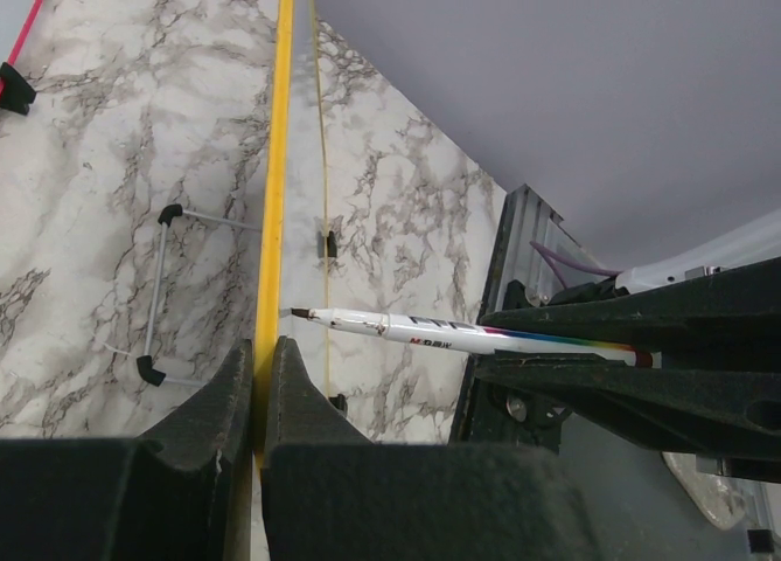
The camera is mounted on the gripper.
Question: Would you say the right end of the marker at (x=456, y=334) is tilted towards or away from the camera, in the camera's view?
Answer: Away from the camera

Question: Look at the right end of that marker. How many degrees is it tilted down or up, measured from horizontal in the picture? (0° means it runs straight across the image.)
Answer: 6° down

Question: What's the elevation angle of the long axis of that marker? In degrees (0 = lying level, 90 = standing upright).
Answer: 27°

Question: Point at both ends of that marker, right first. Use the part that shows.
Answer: (x=659, y=357) and (x=290, y=315)

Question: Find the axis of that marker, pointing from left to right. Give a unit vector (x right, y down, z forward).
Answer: (0.98, 0.11, 0.19)

